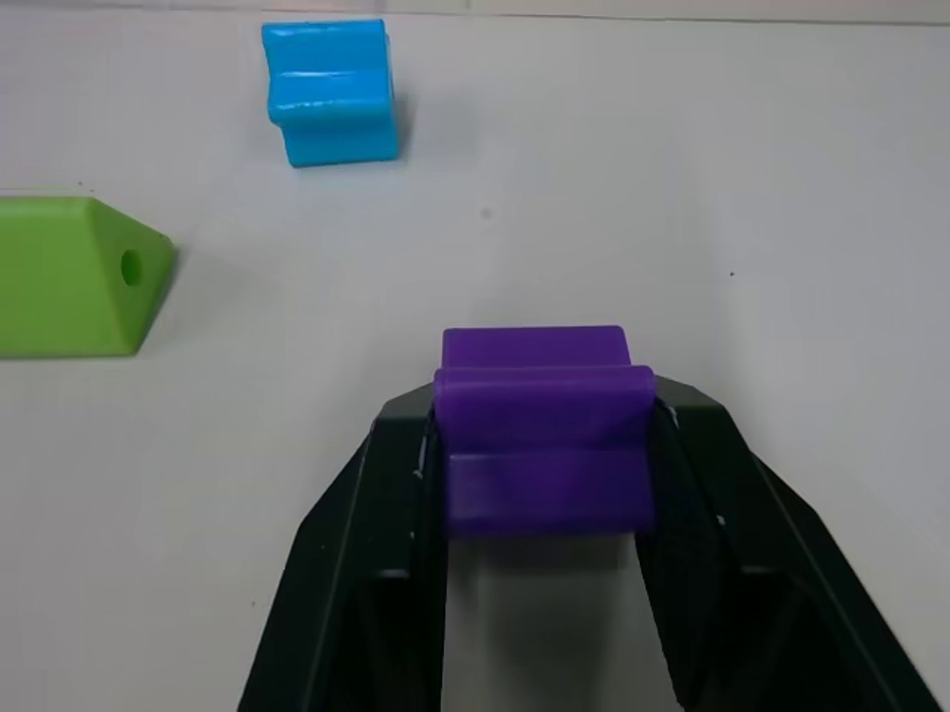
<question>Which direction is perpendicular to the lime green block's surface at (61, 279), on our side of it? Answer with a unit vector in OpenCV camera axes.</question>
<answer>[-0.03, 0.39, -0.92]</answer>
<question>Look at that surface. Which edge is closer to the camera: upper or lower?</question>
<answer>upper</answer>
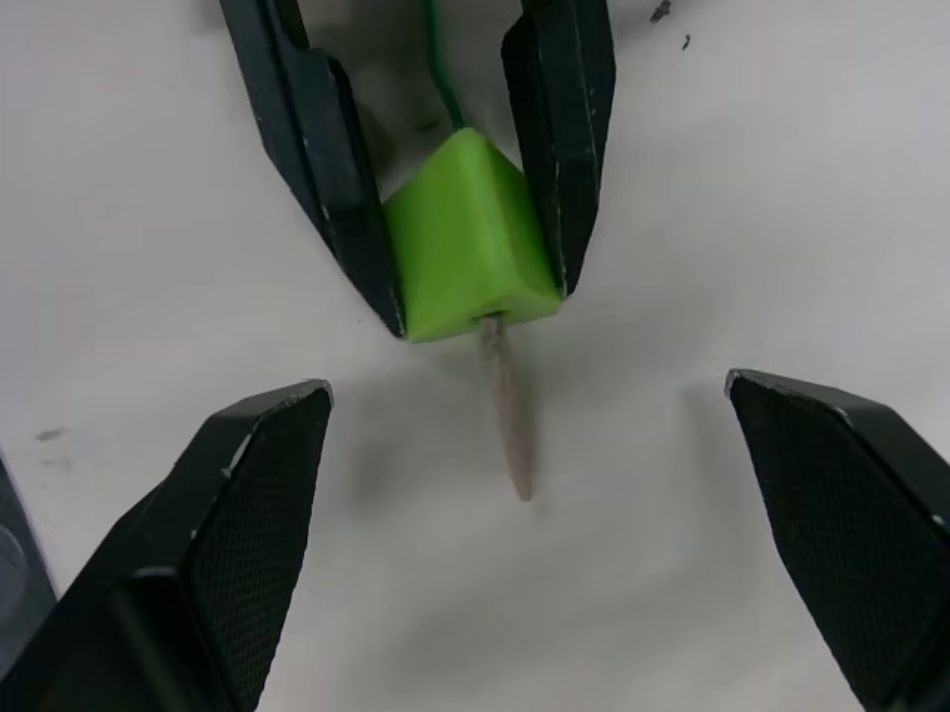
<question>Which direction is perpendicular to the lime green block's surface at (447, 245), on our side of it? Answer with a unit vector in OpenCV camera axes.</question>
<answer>[-0.71, 0.11, -0.70]</answer>
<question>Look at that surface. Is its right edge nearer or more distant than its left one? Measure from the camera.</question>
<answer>nearer</answer>
